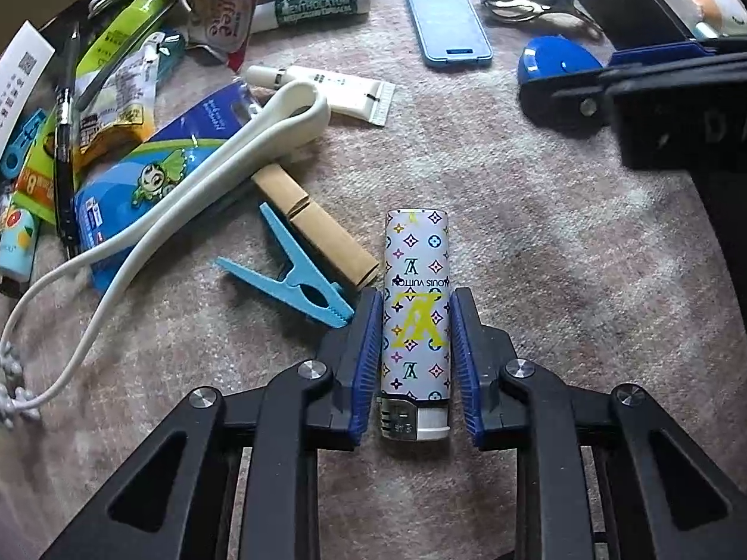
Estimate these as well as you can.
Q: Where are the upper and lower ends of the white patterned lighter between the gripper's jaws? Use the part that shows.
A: (417, 208) and (415, 441)
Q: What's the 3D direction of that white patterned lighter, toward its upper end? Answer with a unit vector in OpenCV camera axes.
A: x=0.05, y=-0.97, z=0.22
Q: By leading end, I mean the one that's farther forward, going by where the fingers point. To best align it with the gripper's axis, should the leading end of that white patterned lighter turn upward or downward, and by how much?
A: turn it down by 50 degrees
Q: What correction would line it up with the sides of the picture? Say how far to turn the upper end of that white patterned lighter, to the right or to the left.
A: turn it left by 1 degree
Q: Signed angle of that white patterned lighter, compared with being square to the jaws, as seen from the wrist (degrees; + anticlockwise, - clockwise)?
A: -1
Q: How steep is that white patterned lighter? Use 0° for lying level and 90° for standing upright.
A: 3 degrees
